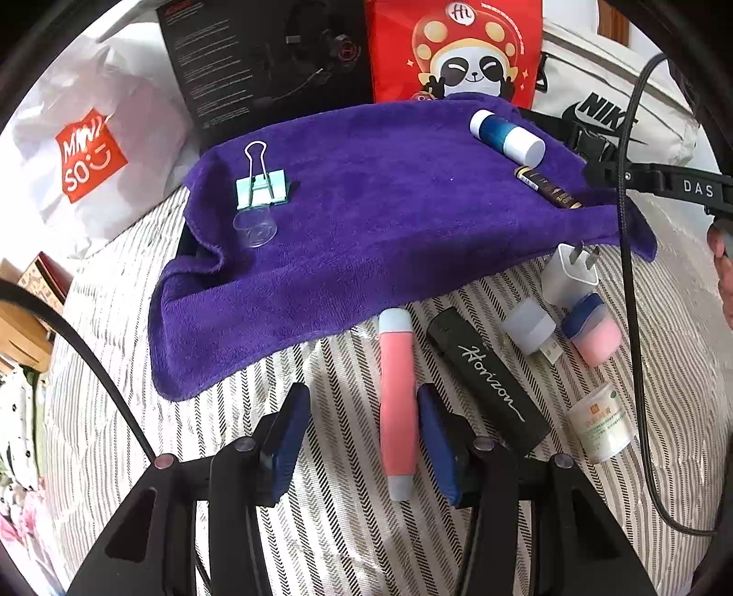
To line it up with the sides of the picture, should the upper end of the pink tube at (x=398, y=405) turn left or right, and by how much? Turn it right by 2°
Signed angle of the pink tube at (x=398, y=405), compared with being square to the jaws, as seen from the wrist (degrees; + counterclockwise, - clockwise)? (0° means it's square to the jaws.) 0
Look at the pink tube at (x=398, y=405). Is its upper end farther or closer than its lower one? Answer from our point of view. Farther
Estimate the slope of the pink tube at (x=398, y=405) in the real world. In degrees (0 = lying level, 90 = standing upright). 4°
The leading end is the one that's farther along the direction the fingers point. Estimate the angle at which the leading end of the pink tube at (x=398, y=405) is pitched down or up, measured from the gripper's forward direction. Up by 49°
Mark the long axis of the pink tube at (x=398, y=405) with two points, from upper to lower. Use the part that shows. (x=393, y=308) and (x=400, y=501)
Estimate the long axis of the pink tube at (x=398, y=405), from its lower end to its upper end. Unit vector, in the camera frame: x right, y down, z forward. (-0.01, -0.87, 0.50)
